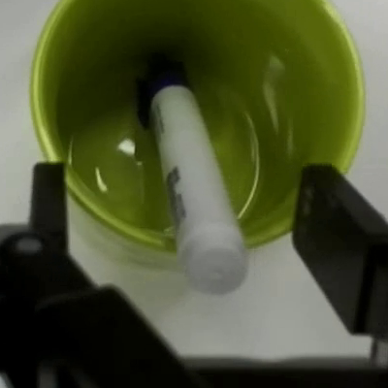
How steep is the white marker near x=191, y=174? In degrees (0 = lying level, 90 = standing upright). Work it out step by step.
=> Ends: upper x=160, y=59; lower x=223, y=293
Axis, lower to upper (right, down, forward): (-0.14, -0.56, 0.81)
Up: (0.13, -0.16, -0.98)
Result: 46°.
